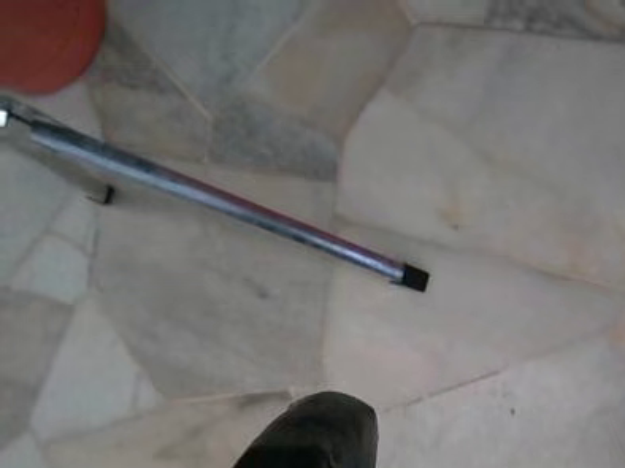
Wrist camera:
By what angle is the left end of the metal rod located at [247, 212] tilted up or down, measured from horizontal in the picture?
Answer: 21 deg up
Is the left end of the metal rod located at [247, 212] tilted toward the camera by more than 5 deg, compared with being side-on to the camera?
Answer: Yes
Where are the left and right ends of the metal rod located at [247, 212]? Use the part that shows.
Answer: [10, 120] and [428, 281]
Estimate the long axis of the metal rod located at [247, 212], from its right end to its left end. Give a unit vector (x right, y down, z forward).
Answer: (-0.87, -0.32, -0.38)
